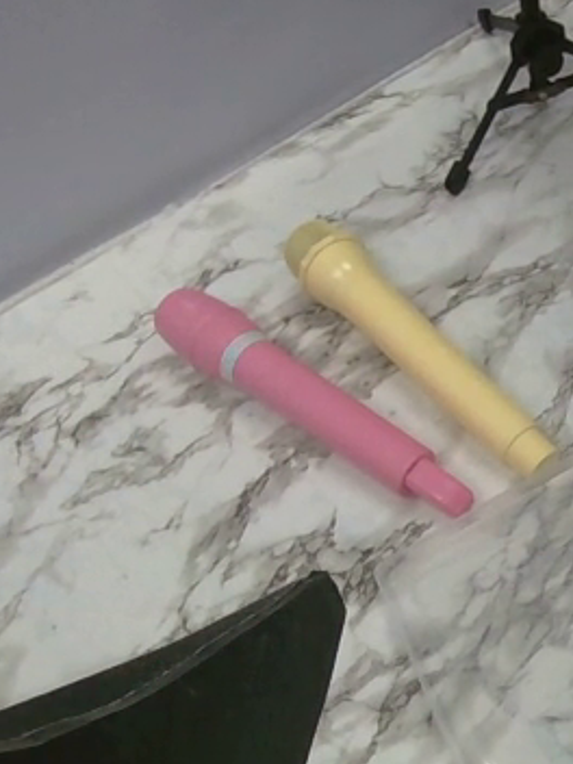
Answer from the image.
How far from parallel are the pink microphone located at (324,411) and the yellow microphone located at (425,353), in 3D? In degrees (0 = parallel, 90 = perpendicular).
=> 10 deg.
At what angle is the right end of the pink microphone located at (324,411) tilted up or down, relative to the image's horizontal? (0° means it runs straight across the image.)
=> Down by 34 deg.
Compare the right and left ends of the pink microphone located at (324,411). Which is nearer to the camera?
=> Right.
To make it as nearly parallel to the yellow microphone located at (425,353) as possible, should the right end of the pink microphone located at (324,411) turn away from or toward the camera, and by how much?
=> Turn it toward the camera by 2 deg.
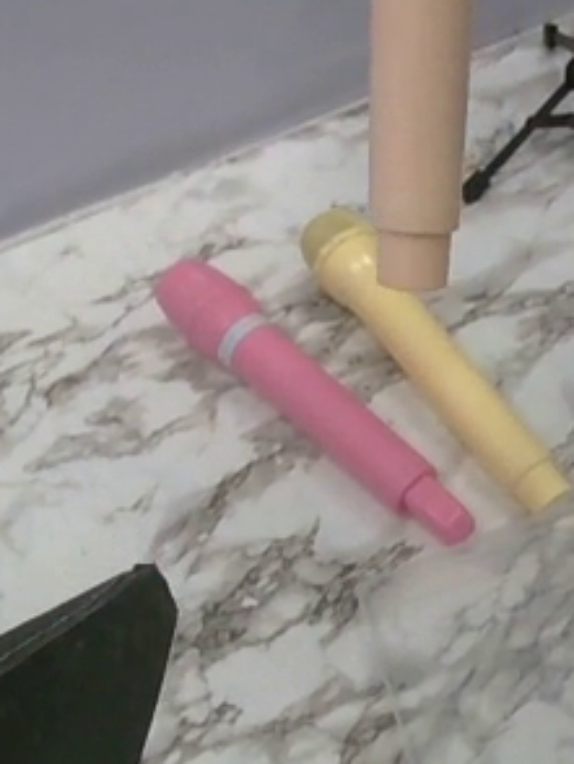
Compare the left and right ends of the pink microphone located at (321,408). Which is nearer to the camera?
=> Right.
